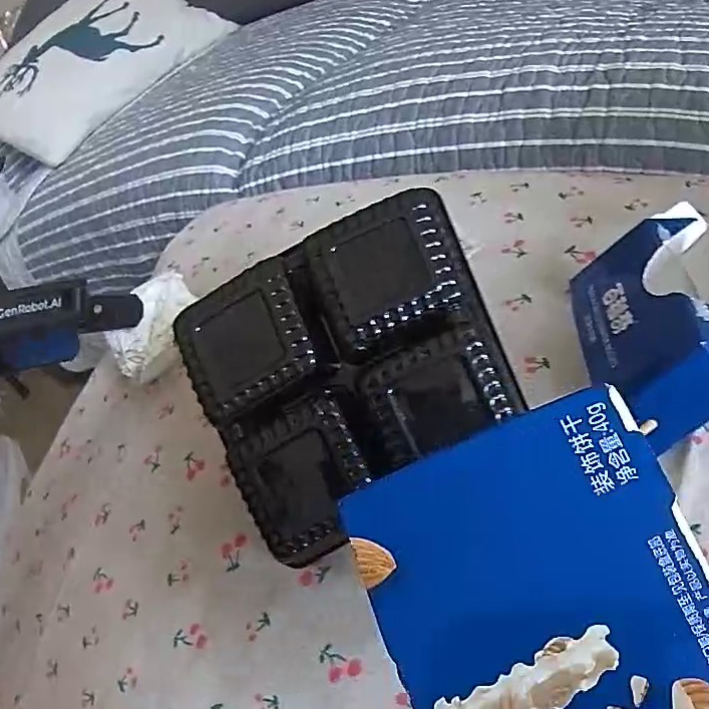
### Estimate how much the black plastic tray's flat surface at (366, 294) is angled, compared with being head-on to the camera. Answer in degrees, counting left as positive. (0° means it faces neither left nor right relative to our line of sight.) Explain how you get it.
Normal (right, down, forward): [-0.14, -0.08, -0.99]
Result: 7

